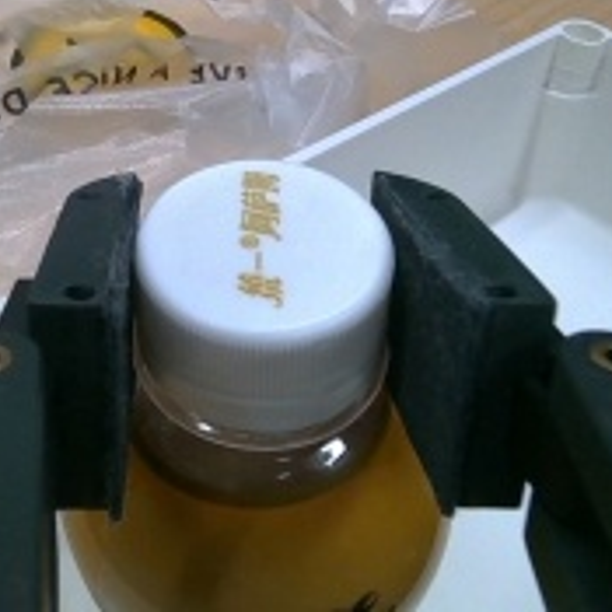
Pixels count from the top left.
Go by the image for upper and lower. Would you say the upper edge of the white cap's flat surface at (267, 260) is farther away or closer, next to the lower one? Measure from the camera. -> farther away
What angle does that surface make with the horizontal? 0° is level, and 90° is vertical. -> 2 degrees
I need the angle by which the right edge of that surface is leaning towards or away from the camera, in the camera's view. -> away from the camera by 6 degrees
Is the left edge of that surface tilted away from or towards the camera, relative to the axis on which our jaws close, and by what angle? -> 0 degrees
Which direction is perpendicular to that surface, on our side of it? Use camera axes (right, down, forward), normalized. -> x=0.11, y=-0.67, z=-0.73
